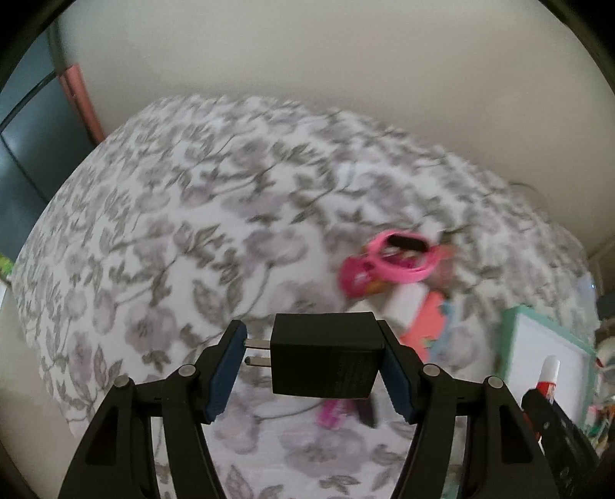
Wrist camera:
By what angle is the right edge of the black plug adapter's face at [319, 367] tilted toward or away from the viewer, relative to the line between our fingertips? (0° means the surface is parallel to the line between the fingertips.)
7 degrees toward.

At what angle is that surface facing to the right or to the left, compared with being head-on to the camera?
4 degrees left.

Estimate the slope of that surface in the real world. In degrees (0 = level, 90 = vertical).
38 degrees.

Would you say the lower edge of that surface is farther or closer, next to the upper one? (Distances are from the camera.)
Farther.

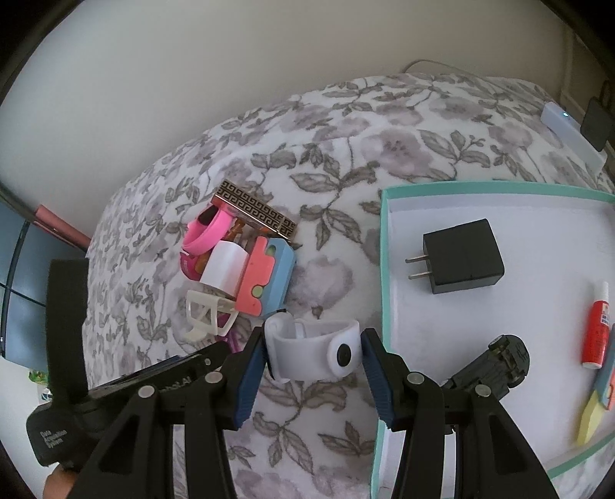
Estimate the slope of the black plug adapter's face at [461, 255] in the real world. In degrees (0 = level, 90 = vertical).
6 degrees.

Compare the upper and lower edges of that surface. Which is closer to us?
Lower.

